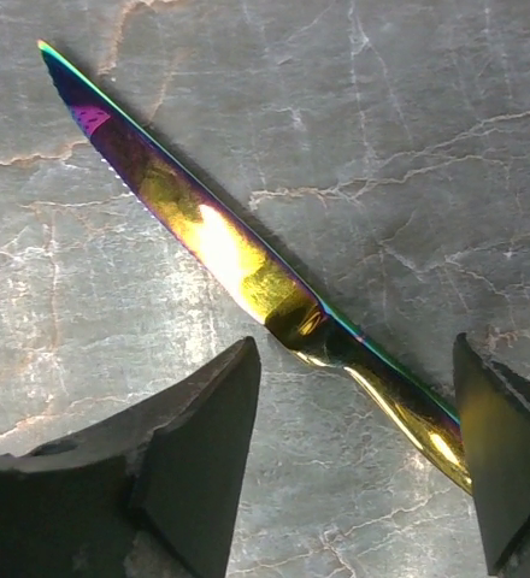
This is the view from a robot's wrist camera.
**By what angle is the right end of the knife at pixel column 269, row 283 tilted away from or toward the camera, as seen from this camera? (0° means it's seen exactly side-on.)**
toward by 4°

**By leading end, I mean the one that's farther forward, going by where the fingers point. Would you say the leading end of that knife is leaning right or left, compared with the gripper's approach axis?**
left

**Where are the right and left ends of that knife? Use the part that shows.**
column 485, row 475 and column 19, row 59

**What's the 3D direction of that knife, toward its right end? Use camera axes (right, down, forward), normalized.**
[0.74, 0.67, -0.05]

